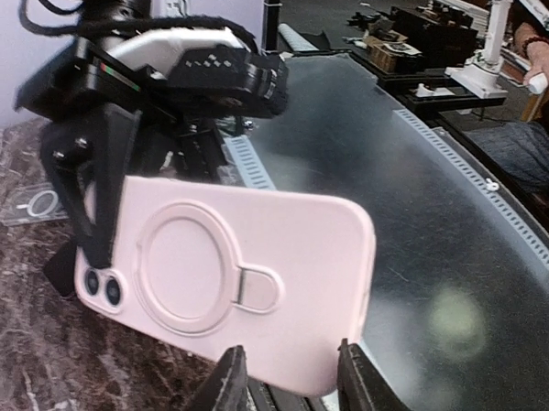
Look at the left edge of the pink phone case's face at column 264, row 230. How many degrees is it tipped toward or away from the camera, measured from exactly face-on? Away by 26°.
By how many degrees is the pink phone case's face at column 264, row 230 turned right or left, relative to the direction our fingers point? Left by 25°.
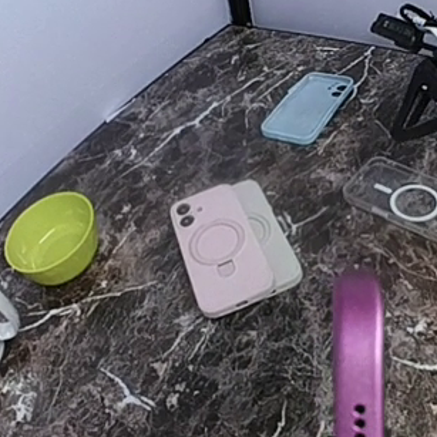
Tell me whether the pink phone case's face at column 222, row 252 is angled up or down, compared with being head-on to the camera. Up.
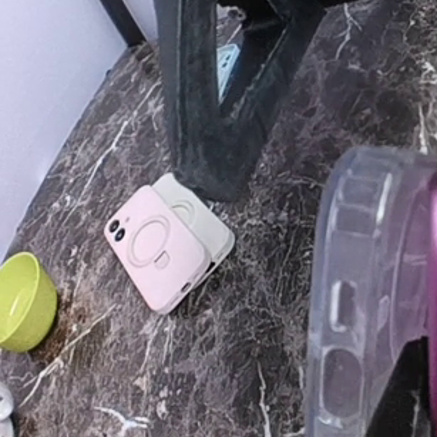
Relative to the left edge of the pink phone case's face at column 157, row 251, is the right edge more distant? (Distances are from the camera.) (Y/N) N
